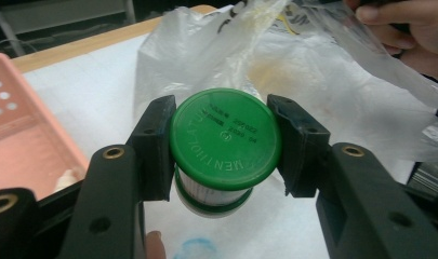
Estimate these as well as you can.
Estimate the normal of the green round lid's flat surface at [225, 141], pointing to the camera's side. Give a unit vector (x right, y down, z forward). x=0.06, y=-0.46, z=-0.89
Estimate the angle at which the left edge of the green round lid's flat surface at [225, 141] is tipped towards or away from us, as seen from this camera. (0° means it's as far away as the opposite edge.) 6 degrees towards.
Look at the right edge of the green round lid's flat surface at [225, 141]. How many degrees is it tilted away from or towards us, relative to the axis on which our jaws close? 2 degrees away.
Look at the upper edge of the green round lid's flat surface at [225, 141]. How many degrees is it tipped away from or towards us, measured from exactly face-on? 25 degrees away.
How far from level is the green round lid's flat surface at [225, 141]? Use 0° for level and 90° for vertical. 16 degrees.
